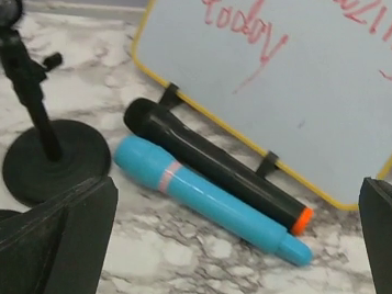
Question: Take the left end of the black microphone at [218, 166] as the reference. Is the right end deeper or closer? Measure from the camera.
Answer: closer

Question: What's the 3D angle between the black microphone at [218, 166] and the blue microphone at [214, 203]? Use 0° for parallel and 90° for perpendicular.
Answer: 5°

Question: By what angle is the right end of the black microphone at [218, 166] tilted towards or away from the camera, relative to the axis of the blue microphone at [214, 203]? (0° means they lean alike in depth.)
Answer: towards the camera by 3°

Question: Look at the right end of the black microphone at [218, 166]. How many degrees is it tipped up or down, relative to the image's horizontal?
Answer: down by 34°

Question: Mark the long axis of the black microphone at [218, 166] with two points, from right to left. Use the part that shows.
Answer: [306, 225] and [128, 106]

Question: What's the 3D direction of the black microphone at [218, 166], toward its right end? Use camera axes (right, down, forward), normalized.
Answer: [0.80, 0.54, -0.27]

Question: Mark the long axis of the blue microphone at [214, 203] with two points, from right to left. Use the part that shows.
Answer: [311, 260] and [117, 146]

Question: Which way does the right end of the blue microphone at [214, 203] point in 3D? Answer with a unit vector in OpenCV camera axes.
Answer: [0.84, 0.49, -0.22]

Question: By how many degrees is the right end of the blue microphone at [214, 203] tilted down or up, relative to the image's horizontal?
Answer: down by 30°

